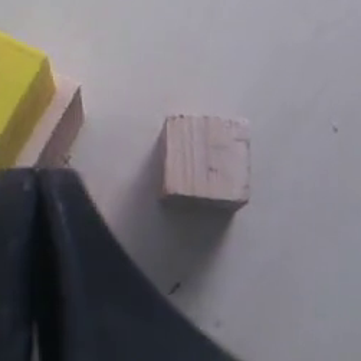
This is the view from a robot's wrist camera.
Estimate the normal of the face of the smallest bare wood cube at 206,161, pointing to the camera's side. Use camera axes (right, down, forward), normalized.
x=0.08, y=-0.17, z=-0.98
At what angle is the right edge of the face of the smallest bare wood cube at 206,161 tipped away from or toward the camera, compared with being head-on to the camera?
Away from the camera by 7 deg.
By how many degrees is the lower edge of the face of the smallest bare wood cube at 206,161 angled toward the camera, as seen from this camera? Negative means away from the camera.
11
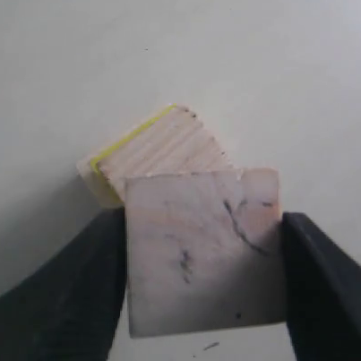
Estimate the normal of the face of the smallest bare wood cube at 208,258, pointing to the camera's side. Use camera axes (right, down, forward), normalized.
x=0.07, y=0.01, z=-1.00
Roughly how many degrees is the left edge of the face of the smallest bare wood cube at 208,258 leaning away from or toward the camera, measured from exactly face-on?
Toward the camera by 8 deg.
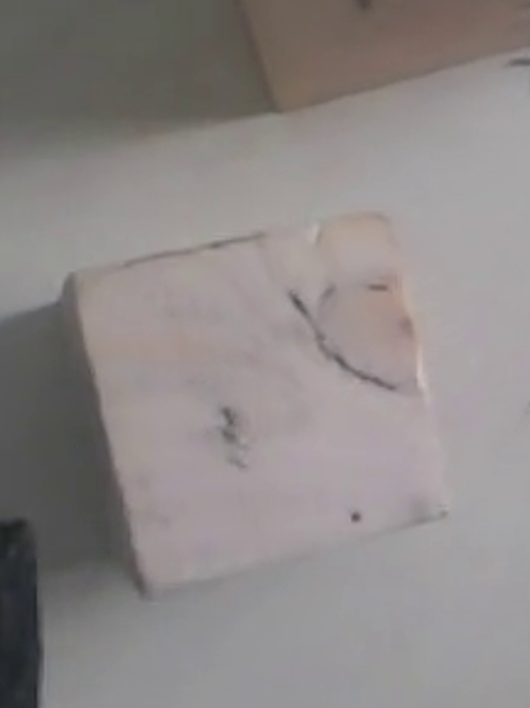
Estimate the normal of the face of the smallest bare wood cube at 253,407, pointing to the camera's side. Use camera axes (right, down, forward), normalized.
x=0.21, y=-0.05, z=-0.98
